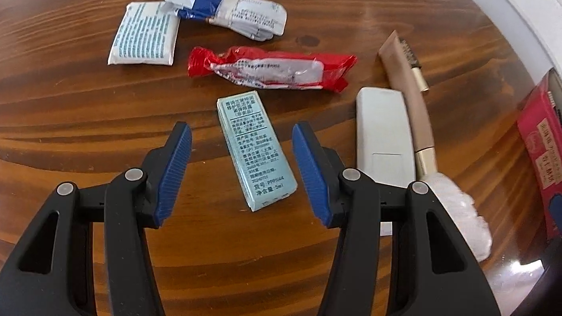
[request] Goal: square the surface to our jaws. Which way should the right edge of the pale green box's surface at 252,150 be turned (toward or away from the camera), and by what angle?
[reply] Turn it toward the camera by 3°.
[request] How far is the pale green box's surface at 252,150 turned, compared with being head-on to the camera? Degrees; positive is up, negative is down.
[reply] 19
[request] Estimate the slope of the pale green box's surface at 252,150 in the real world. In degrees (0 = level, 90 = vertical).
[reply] 3°.
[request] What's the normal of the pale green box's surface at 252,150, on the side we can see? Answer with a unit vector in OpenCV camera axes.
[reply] [0.21, -0.31, -0.93]
